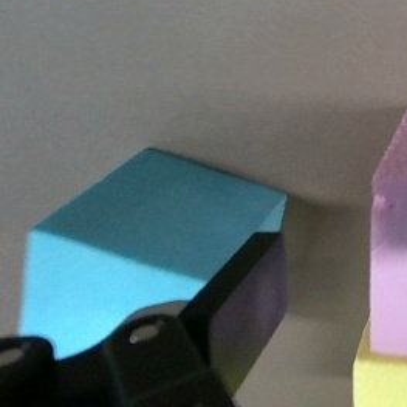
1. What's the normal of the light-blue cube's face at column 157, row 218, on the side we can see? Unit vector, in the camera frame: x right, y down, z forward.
[0.10, -0.80, -0.60]
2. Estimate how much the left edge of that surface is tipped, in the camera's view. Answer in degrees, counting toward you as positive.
7
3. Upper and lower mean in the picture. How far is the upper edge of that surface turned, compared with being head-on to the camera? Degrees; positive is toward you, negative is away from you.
-52
